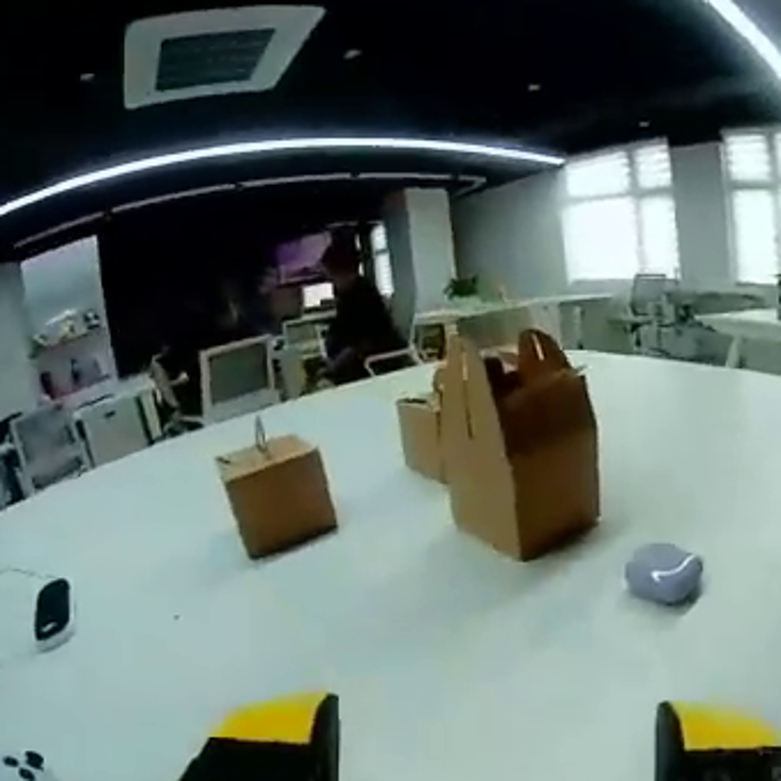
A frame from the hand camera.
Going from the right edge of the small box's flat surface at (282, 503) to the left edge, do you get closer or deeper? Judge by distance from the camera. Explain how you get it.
Normal (right, down, forward): x=0.44, y=0.09, z=-0.89
Result: Closer
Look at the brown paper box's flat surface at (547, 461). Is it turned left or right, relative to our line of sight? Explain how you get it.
Normal (right, down, forward): x=0.41, y=0.06, z=-0.91
Result: Right
